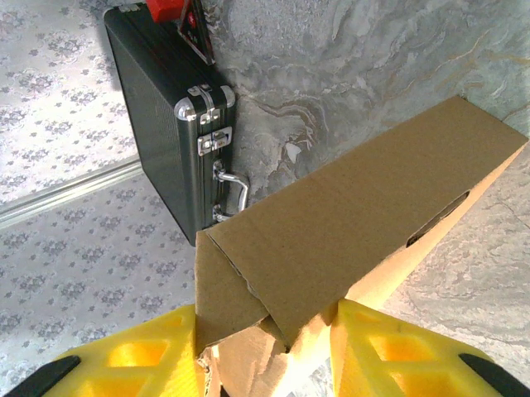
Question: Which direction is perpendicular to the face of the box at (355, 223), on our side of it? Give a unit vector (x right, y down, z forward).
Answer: (0.07, -0.63, -0.77)

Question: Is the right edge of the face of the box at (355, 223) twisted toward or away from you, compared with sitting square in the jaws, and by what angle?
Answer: 5 deg away

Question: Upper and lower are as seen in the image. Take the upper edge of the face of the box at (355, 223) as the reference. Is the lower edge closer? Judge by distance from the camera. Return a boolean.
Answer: True

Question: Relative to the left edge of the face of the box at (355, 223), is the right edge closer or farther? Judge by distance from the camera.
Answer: Farther

